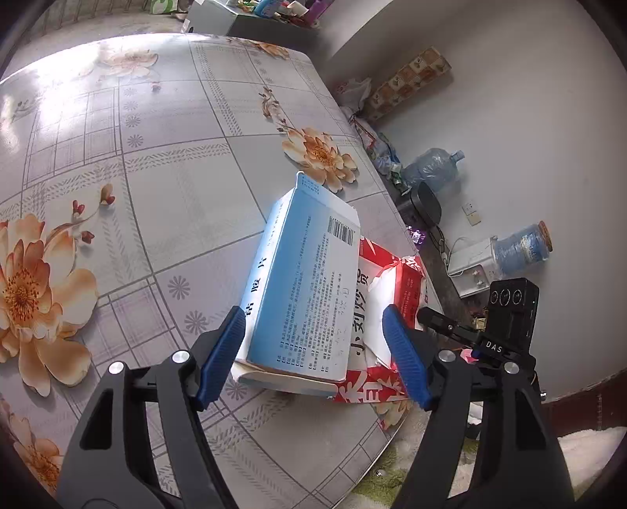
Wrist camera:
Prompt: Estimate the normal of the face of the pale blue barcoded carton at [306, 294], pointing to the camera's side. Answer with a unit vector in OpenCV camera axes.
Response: x=0.58, y=-0.33, z=-0.75

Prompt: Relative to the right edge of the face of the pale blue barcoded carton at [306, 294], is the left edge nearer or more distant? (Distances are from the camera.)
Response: nearer

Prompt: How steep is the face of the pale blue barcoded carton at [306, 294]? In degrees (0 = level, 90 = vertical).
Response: 1 degree

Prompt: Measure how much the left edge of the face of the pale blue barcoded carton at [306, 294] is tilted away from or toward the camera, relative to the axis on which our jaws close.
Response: toward by 35 degrees

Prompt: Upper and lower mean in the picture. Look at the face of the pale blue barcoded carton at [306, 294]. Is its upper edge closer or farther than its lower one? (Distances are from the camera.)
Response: farther

